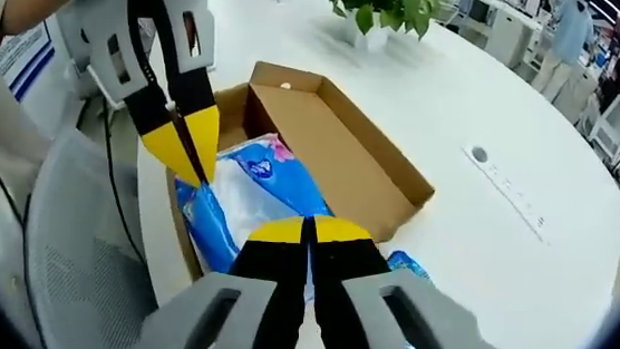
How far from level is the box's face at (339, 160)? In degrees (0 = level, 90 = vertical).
29°

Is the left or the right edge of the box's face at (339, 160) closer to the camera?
left

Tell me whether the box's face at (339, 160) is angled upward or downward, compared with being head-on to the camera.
up

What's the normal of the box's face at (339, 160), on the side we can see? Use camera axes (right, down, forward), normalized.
(0.45, -0.66, -0.60)

